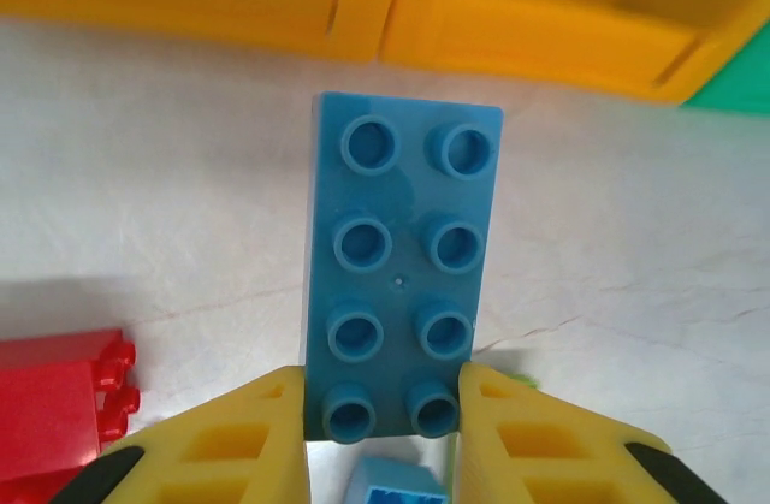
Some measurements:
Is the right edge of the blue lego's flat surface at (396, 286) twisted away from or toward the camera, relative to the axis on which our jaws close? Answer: away from the camera
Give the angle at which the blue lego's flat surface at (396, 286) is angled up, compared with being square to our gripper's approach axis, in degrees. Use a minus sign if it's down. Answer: 16
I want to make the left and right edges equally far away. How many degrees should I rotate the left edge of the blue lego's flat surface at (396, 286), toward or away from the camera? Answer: turn it 15 degrees away from the camera
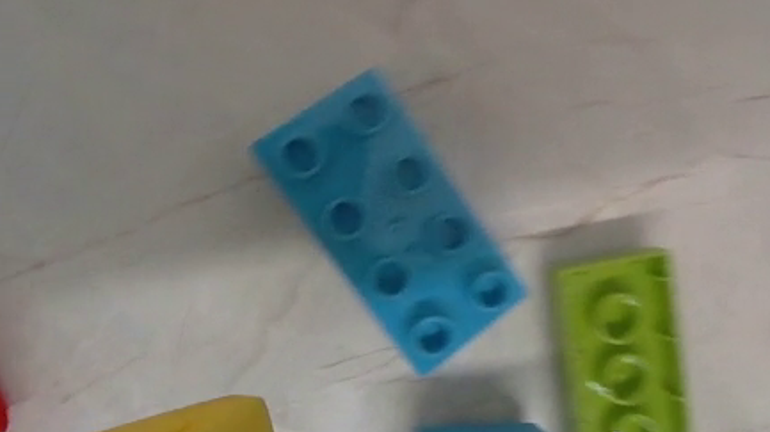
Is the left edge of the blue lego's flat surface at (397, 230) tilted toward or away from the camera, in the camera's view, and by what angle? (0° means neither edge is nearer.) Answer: 6 degrees toward the camera
